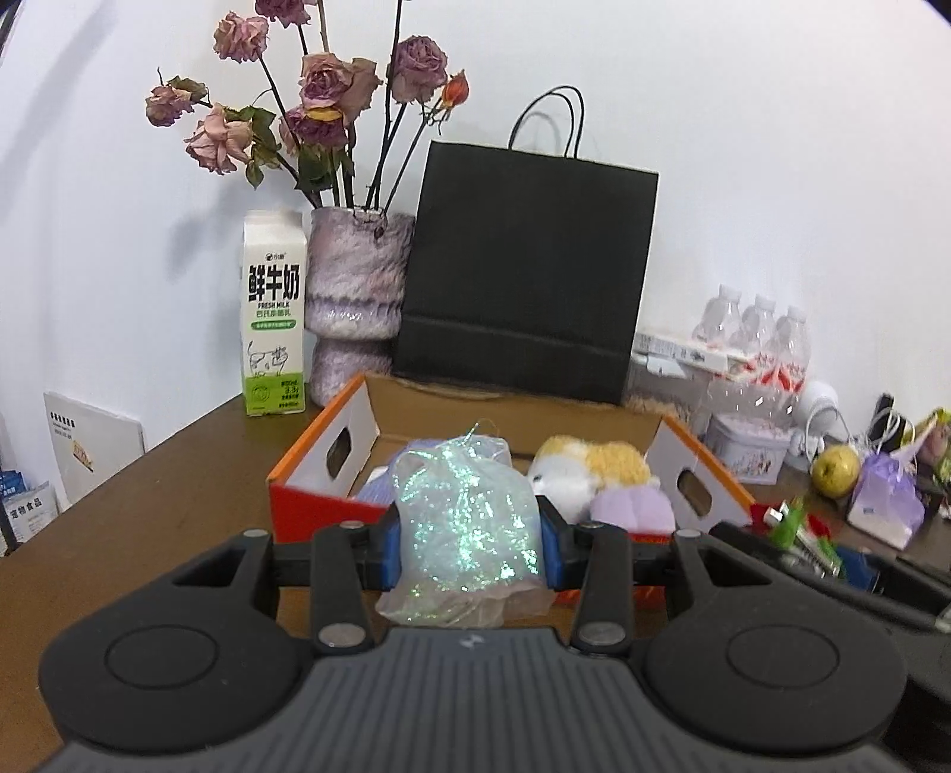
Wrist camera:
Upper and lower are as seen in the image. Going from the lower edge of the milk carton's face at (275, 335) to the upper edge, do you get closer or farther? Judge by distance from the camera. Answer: Closer
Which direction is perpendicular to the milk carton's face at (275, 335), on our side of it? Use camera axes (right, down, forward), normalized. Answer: x=0.53, y=0.31, z=-0.79
